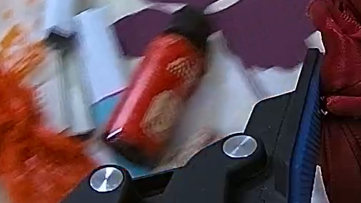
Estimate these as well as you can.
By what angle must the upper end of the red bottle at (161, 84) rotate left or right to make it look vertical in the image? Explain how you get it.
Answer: Ends: upper (200, 11); lower (126, 158)
Result: Turn it left by 27°
